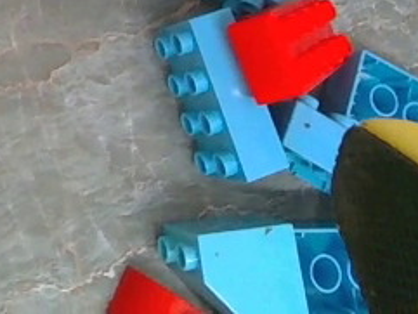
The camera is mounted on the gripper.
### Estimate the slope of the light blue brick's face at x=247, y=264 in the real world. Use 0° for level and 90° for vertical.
1°

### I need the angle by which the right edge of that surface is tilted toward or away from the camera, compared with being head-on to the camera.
Away by 28°

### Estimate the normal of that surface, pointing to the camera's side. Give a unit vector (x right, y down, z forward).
[0.44, 0.02, -0.90]

